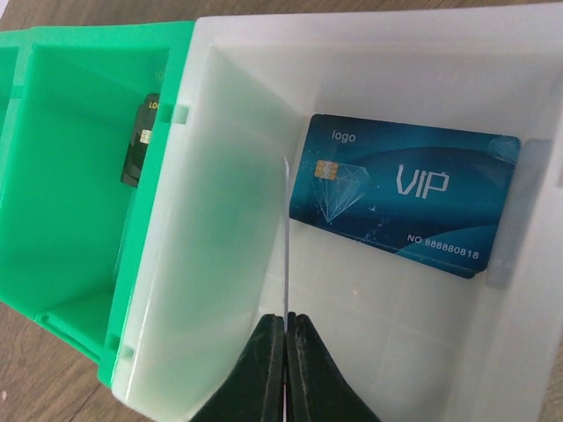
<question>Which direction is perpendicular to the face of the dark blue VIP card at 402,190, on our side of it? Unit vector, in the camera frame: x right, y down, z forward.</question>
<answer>(-0.48, -0.04, -0.88)</answer>
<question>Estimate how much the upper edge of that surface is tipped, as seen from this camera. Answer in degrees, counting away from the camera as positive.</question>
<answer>5</answer>
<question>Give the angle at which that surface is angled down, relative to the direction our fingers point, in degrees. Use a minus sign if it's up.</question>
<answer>-27</answer>
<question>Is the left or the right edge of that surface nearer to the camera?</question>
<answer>right</answer>
